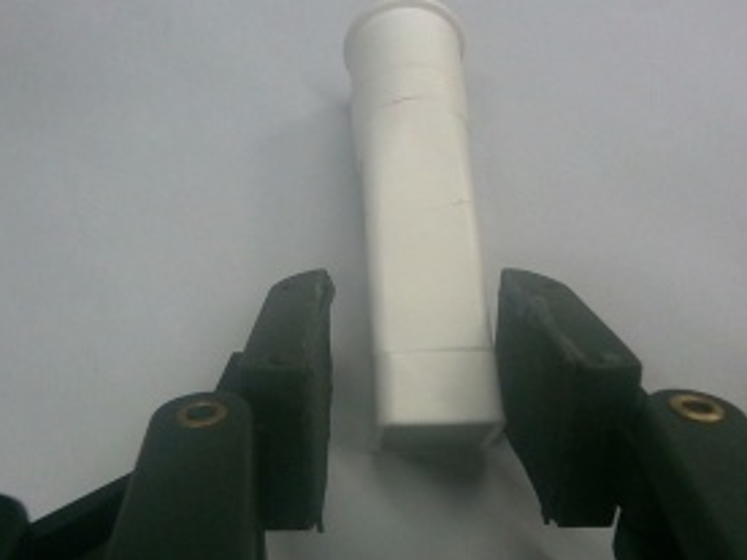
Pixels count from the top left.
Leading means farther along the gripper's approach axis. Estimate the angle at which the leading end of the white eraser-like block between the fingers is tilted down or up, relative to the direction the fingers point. 47 deg up.
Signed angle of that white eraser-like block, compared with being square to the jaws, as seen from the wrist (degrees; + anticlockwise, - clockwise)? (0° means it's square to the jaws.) 5
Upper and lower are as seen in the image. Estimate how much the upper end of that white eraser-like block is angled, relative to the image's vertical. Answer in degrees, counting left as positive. 7
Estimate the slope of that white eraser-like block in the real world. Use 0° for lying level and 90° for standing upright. 2 deg.
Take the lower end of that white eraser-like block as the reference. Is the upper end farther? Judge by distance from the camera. Yes.
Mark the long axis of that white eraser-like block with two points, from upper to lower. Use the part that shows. (395, 0) and (447, 448)
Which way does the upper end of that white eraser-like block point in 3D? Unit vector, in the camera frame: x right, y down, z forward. [-0.06, -0.87, 0.48]
